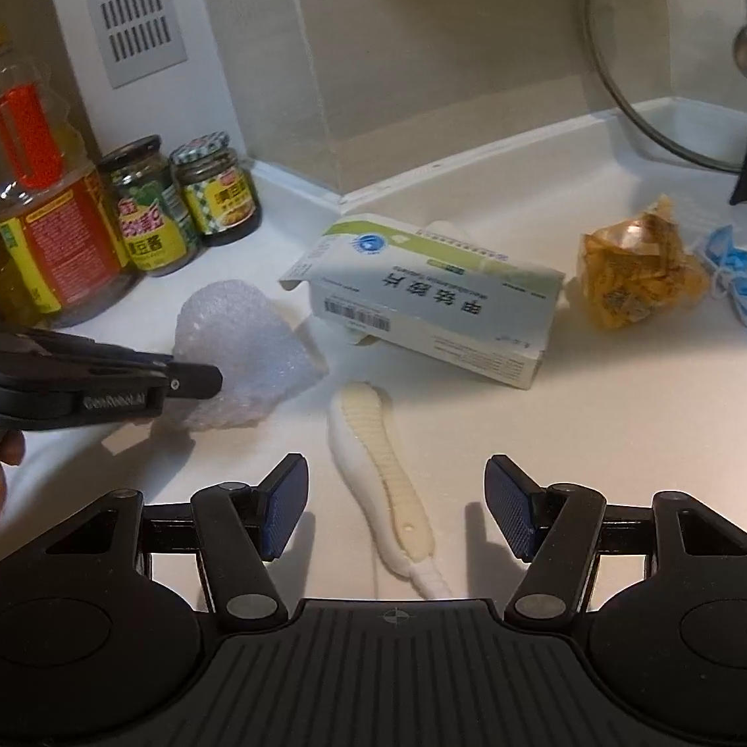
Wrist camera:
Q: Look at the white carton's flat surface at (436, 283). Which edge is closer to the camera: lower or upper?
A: Lower
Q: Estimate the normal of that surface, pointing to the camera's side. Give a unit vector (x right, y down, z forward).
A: [-0.01, -0.59, -0.81]
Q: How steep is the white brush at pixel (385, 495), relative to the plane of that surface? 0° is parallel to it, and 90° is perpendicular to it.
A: 11°
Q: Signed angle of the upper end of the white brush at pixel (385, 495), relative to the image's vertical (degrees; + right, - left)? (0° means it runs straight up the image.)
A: -23
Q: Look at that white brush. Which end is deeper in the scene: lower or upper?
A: Upper
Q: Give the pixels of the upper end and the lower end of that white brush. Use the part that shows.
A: (339, 386) and (432, 603)
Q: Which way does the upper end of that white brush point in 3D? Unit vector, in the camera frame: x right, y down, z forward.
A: [-0.31, -0.63, 0.71]
